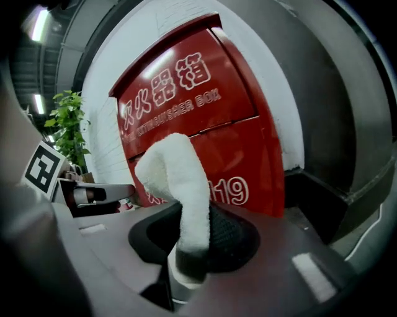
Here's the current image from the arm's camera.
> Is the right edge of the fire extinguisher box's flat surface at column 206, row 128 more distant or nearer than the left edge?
nearer
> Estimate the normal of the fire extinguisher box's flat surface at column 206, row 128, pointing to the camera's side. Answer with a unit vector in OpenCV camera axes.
x=-0.33, y=0.21, z=-0.92
